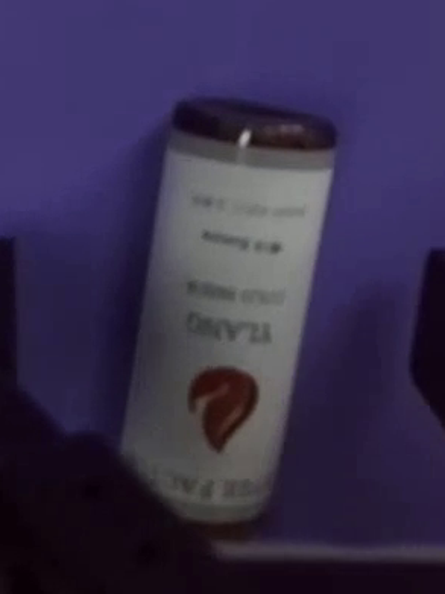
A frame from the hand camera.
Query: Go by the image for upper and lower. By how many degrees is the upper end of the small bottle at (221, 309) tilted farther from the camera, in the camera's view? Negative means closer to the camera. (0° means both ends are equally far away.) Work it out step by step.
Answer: Ends: upper (258, 105); lower (182, 520)
Axis, lower to upper (right, down, forward): (0.18, -0.94, -0.27)
Result: -17
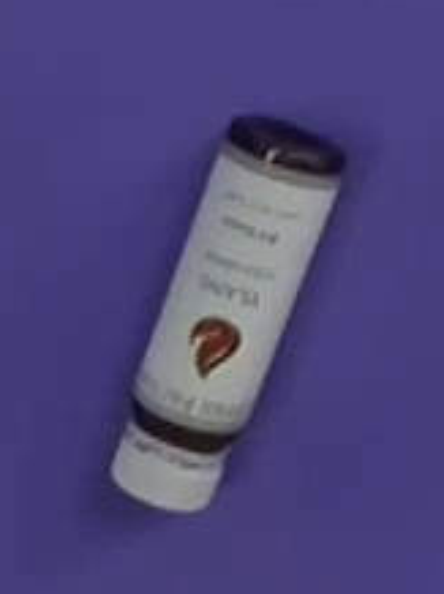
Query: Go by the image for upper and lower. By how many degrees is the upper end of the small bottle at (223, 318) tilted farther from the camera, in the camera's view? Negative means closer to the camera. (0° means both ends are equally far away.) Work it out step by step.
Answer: Ends: upper (292, 123); lower (156, 508)
Axis, lower to upper (right, down, forward): (0.31, -0.90, -0.32)
Result: -19
